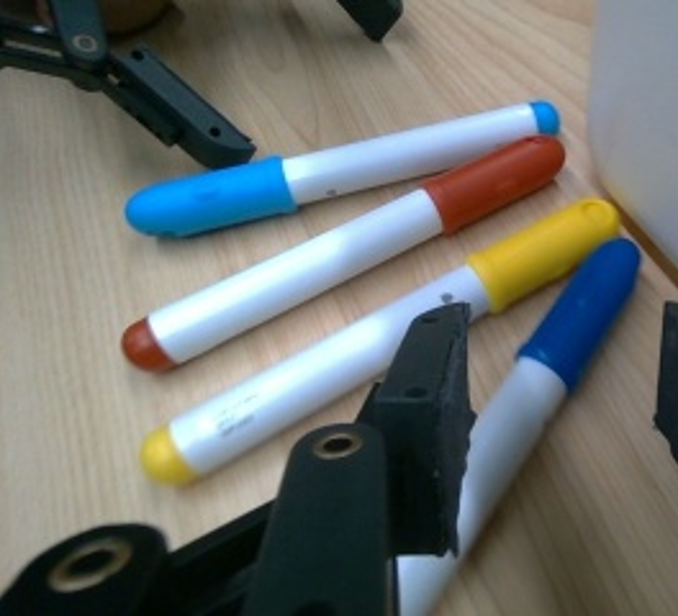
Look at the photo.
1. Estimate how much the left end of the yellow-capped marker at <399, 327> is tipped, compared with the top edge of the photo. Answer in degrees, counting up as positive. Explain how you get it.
Ends: left <144, 469>; right <614, 207>
Result: -29
